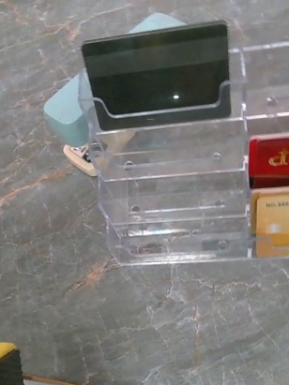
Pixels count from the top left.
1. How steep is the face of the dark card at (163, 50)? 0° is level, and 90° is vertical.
45°.
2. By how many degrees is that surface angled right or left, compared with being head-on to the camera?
Left by 5°.
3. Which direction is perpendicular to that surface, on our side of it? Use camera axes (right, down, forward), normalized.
x=-0.14, y=0.35, z=-0.93
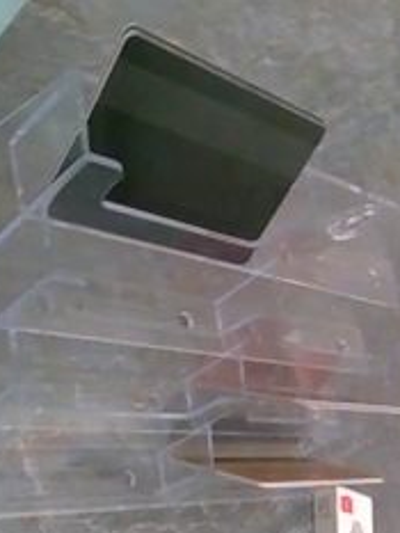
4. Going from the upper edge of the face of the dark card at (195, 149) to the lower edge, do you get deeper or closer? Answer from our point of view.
Deeper.
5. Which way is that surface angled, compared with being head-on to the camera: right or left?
Right.
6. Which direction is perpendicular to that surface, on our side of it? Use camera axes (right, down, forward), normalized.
x=0.58, y=0.49, z=-0.65
